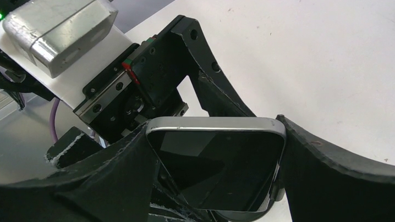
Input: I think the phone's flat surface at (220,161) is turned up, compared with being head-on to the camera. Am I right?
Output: no
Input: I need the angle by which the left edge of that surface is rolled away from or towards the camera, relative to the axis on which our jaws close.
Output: 5 degrees away
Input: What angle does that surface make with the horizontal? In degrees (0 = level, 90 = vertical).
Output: 67 degrees
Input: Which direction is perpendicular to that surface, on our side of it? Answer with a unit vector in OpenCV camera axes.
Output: [-0.13, 0.65, -0.75]
